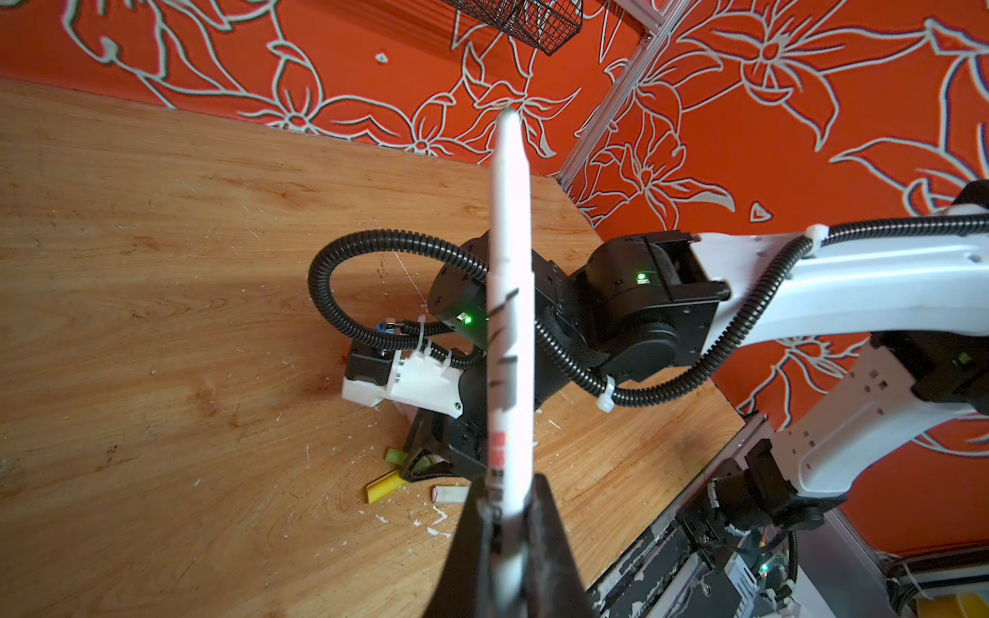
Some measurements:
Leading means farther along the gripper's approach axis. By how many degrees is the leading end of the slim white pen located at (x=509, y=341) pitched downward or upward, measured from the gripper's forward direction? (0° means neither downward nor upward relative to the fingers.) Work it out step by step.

Ends: upper (x=510, y=109); lower (x=509, y=612)
Axis, lower to upper (right, down, forward): x=0.00, y=-1.00, z=-0.02
Fingers: x=0.01, y=-0.48, z=0.88
Result: 63 degrees upward

